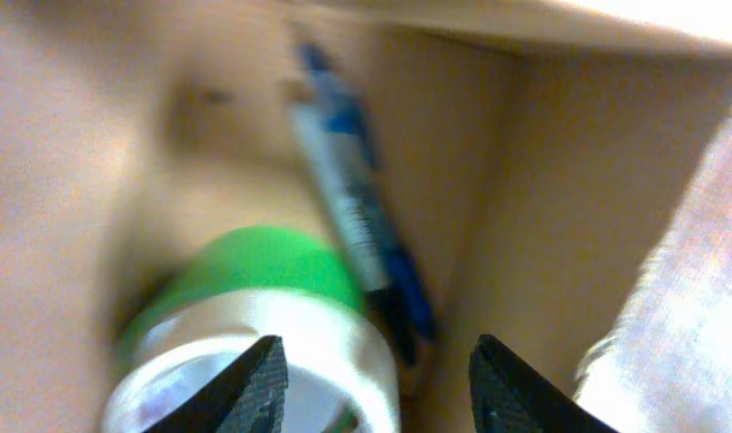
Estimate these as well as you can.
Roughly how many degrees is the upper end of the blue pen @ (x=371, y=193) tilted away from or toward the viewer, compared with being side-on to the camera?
19 deg toward
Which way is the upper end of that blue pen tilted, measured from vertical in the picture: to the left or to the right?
Left
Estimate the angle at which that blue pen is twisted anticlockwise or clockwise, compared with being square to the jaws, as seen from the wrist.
20 deg anticlockwise
